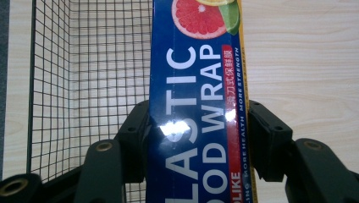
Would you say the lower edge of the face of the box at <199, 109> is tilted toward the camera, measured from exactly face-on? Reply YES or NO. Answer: YES
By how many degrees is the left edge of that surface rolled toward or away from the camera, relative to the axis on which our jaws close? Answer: away from the camera by 3°
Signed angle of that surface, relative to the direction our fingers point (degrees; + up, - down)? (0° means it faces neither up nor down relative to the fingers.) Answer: 31
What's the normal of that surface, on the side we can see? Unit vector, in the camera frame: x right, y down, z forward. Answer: x=-0.05, y=-0.21, z=-0.98
